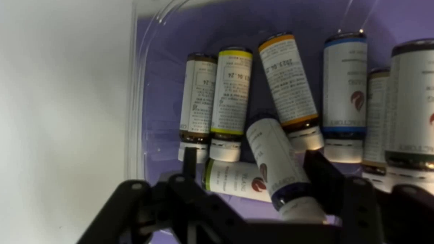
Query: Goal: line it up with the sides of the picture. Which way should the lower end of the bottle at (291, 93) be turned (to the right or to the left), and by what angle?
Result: Turn it left by 17°.
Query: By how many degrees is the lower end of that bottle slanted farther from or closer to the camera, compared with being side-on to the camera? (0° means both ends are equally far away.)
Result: Closer by 5°.
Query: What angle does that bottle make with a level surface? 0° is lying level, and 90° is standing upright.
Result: 2°.
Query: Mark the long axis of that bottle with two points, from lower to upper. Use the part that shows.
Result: (308, 151) and (273, 35)
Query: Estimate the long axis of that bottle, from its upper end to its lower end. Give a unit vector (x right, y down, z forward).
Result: [0.27, 0.96, -0.06]
